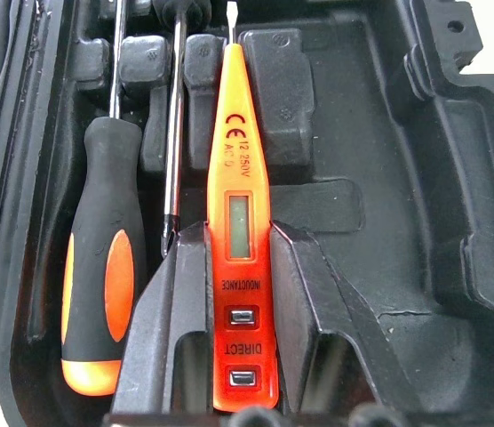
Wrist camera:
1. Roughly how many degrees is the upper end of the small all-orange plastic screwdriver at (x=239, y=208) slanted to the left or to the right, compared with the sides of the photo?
left by 2°
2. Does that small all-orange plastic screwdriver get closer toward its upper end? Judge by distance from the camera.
no
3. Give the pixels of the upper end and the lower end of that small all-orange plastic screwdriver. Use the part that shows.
(x=232, y=1) and (x=246, y=411)
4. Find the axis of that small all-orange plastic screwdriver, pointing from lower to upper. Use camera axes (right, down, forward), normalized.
(-0.04, -0.95, 0.31)
